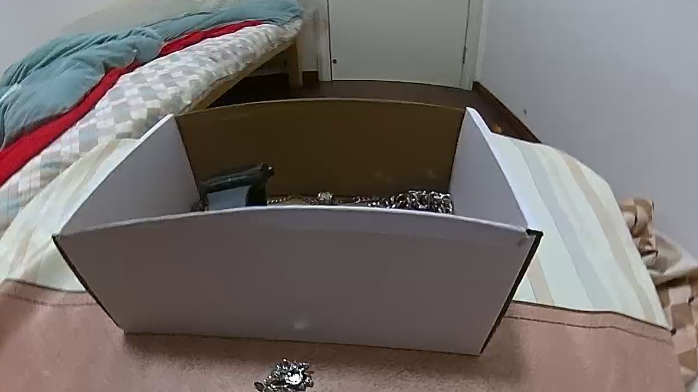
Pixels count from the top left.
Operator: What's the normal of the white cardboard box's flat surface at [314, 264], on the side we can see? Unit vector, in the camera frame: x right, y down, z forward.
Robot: [-0.07, 0.54, -0.84]
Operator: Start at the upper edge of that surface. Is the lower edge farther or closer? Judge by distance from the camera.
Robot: farther
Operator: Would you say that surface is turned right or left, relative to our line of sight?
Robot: left
